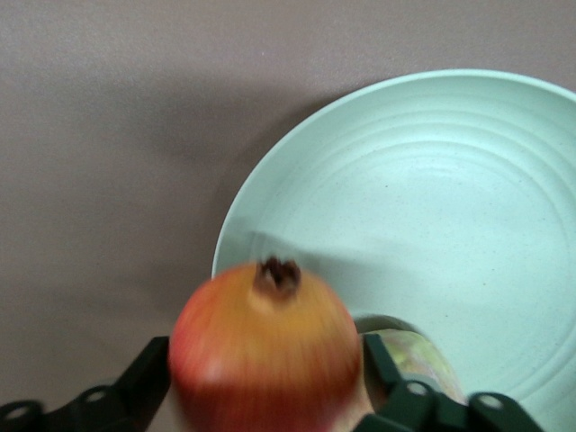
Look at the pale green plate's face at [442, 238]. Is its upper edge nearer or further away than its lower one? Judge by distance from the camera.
nearer
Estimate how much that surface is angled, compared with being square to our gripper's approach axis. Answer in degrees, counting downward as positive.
10
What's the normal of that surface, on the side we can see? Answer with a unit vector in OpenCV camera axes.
(-0.08, 0.28, -0.96)
